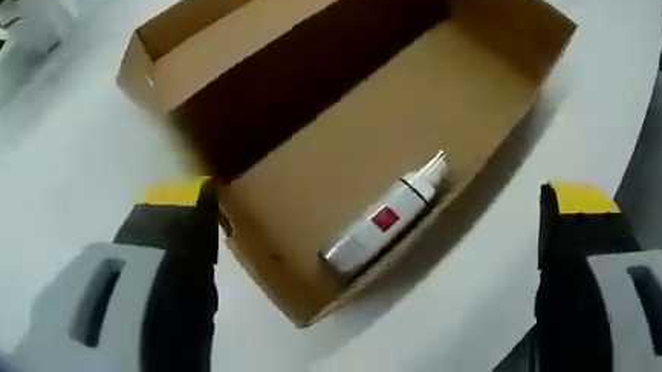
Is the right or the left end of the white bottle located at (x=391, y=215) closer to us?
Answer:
Left.
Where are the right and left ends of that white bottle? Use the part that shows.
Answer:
(x=446, y=156) and (x=333, y=269)
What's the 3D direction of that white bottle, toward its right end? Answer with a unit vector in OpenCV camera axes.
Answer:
x=0.74, y=-0.67, z=0.12
